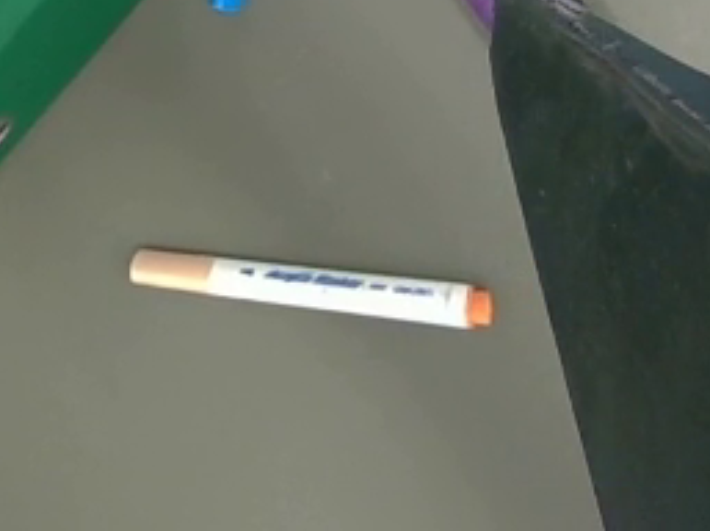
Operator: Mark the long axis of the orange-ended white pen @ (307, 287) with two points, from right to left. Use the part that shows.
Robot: (493, 309) and (130, 266)
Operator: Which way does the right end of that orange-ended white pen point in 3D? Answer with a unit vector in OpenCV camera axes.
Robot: (0.97, 0.07, -0.25)
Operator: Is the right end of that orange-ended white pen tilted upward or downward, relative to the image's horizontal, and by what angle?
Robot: down by 7°
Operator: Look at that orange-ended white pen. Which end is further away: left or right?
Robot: left
